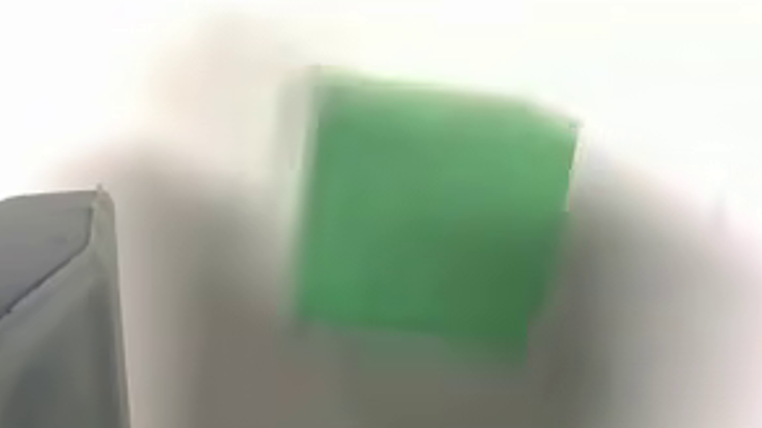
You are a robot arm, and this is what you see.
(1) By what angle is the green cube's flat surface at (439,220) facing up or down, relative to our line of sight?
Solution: down by 14°
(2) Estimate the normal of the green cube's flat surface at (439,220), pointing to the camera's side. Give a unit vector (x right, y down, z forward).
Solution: (0.08, 0.23, -0.97)
